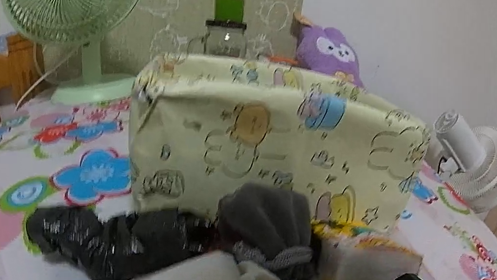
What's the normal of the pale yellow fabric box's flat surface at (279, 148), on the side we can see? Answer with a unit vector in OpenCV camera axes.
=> [0.21, 0.39, -0.90]
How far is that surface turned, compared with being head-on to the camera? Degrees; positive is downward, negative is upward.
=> 26
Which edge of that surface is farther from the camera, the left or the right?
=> Right.
